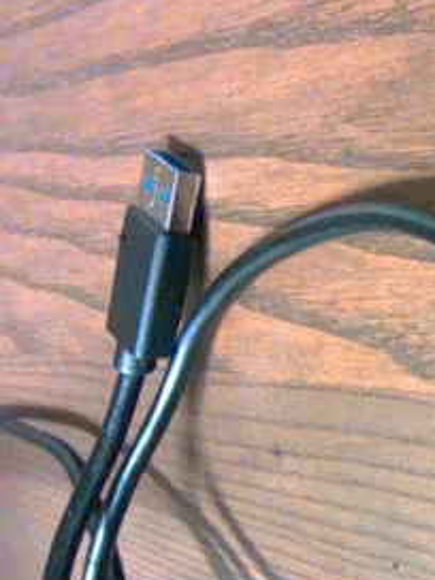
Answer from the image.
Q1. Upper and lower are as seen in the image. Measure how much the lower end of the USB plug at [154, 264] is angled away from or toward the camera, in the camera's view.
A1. Away from the camera by 22 deg.

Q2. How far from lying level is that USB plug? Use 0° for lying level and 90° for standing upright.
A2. 11 deg.

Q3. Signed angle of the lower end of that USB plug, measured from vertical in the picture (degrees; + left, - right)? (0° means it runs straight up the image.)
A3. 11

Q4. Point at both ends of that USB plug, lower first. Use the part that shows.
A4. [133, 373] and [175, 155]

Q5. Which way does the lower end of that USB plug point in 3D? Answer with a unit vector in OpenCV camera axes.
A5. [-0.20, 0.90, 0.38]

